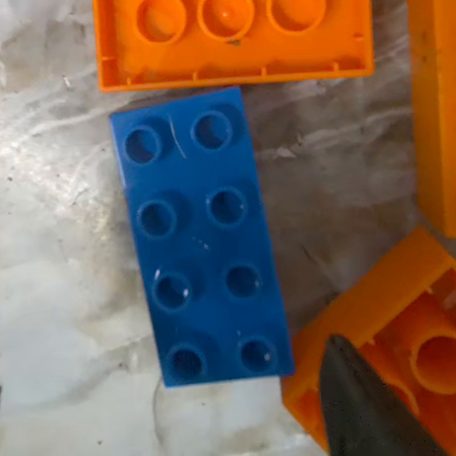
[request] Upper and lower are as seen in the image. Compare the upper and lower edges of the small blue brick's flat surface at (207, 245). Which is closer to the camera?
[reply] the upper edge
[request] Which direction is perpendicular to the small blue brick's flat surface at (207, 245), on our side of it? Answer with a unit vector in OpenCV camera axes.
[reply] [0.02, 0.33, -0.94]
